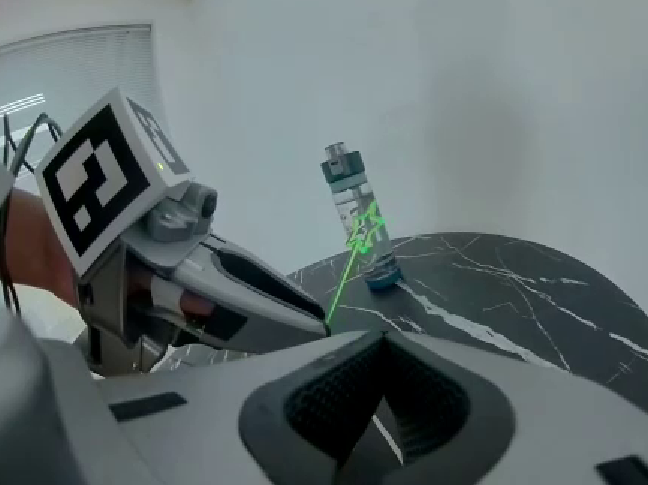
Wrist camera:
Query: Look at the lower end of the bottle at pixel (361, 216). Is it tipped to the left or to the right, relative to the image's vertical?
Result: Right.
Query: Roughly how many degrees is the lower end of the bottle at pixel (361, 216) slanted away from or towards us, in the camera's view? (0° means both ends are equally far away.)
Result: Away by 11°.
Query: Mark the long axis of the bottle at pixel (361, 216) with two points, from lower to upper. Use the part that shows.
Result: (389, 286) and (334, 144)
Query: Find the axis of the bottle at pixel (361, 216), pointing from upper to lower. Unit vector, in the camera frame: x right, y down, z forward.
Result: (0.39, 0.89, 0.22)
